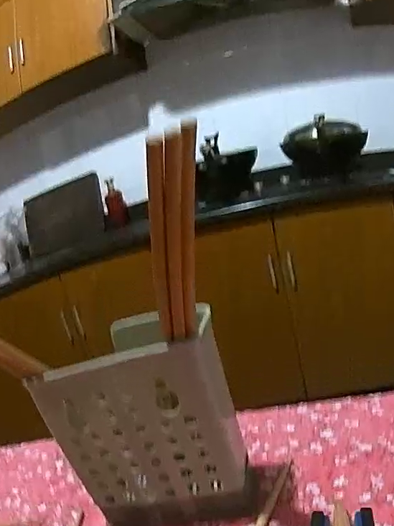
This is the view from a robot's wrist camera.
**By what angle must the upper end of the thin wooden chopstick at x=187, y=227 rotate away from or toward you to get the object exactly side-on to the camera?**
turn it 31 degrees away from me

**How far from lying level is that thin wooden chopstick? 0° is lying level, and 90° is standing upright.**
63 degrees

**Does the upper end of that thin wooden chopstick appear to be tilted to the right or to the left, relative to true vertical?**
right

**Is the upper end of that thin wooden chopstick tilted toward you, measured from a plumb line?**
yes

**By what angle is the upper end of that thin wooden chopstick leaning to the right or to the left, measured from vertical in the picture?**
0 degrees

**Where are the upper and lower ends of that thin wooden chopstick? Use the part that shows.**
x=191, y=118 and x=191, y=337

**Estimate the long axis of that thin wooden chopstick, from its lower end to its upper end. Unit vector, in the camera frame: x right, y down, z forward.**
x=-0.02, y=-0.83, z=-0.55

